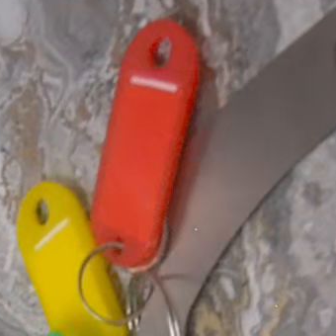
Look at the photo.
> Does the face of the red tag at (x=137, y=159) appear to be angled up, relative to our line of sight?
Yes.
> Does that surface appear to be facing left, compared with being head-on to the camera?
Yes.
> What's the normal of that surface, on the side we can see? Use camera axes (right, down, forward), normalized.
[-0.54, -0.17, -0.83]
